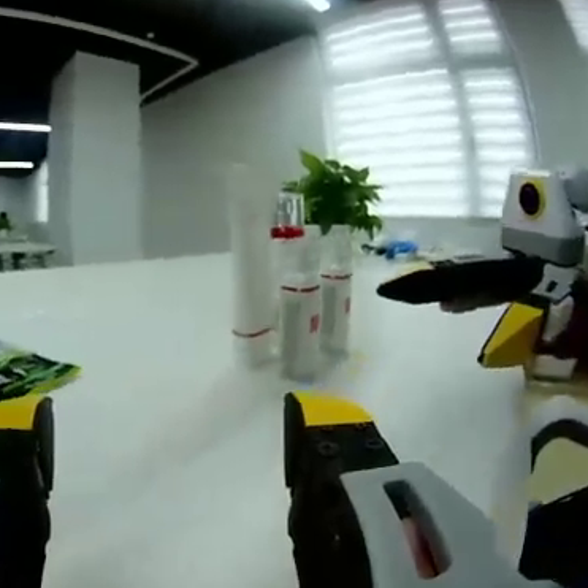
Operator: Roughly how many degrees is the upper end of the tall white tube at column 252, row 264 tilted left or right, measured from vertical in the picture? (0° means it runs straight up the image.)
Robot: Left by 1 degree.
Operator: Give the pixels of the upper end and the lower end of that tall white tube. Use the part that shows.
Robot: column 247, row 163 and column 251, row 365
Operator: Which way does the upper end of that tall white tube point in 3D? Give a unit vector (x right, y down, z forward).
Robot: (0.01, -0.98, -0.20)
